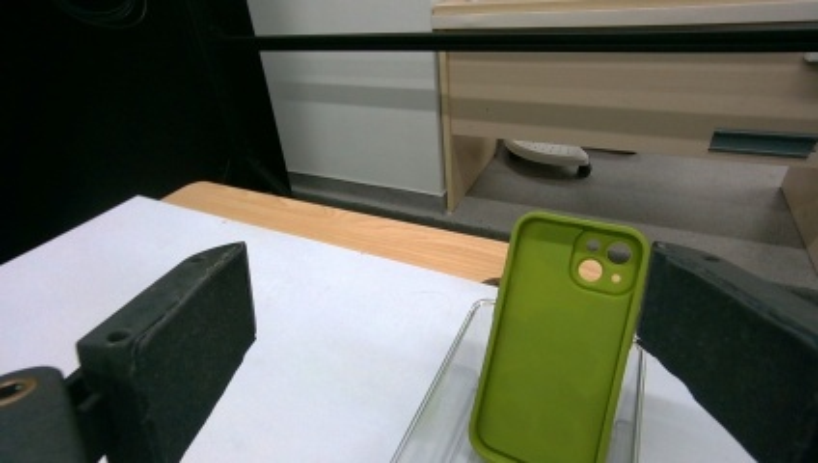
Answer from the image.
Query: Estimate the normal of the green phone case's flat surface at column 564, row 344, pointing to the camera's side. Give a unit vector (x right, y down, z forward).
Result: [-0.39, -0.12, -0.91]
